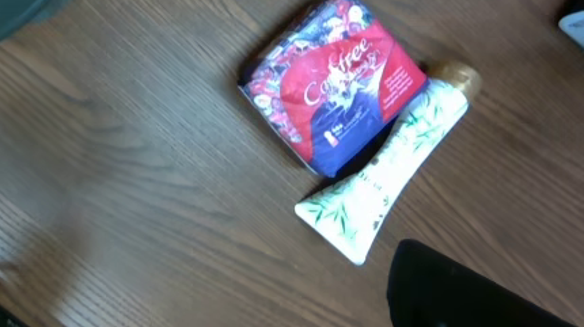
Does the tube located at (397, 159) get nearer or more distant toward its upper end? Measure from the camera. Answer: more distant
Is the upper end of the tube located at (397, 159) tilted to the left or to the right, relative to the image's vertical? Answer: right
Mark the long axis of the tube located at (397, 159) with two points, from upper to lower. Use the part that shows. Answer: (470, 67) and (330, 243)
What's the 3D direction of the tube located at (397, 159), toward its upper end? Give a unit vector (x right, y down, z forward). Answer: x=0.62, y=-0.77, z=0.15
